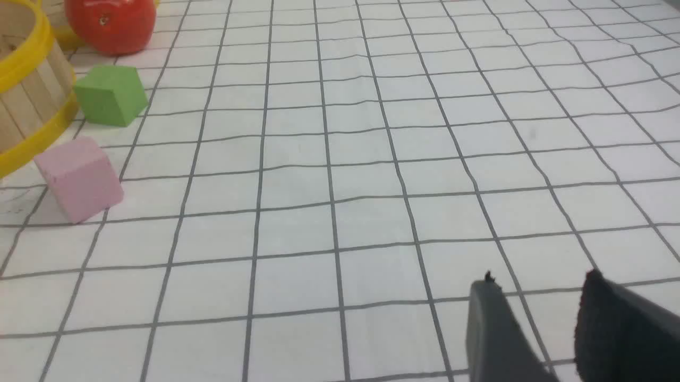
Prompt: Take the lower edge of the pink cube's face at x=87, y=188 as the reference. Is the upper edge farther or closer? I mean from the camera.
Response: Closer.

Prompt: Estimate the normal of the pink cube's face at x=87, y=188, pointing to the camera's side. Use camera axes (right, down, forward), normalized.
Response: (0.65, 0.49, -0.58)

